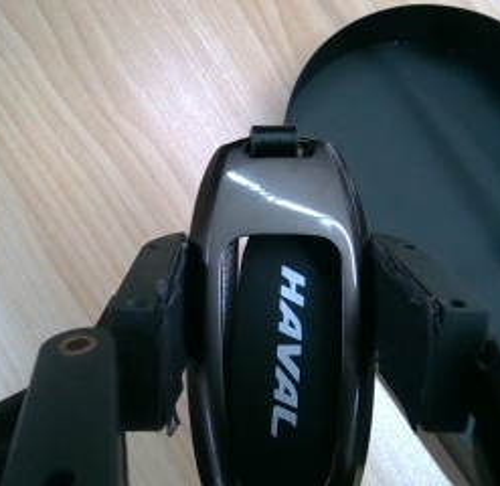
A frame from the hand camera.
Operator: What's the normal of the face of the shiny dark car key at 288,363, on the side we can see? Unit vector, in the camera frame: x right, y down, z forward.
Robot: (-0.01, -0.03, -1.00)
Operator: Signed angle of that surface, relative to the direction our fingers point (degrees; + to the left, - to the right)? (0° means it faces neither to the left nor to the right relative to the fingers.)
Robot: 2
